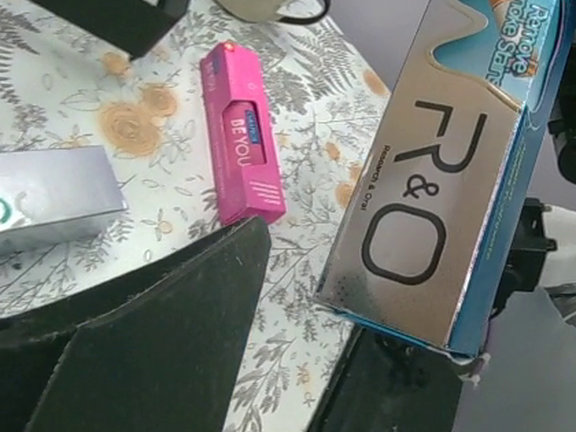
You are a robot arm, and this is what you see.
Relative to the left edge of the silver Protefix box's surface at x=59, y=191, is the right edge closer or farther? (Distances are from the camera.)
Farther
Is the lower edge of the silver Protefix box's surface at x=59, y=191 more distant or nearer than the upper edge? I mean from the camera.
Nearer
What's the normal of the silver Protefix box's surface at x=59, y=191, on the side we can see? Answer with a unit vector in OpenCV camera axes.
(0.62, -0.41, -0.67)
